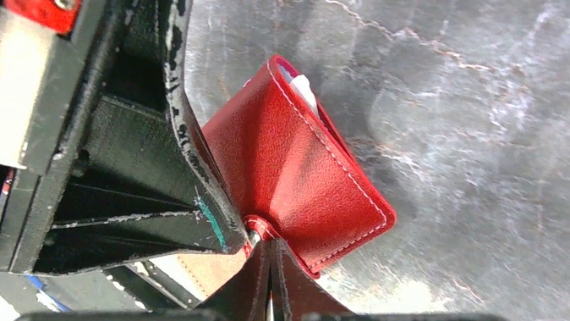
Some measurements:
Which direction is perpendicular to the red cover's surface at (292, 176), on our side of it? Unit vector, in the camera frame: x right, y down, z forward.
(-0.37, 0.19, -0.91)
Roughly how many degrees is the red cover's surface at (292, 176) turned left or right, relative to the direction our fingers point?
27° left
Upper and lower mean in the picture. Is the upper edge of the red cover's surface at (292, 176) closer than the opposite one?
yes
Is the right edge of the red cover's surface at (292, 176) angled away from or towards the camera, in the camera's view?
towards the camera
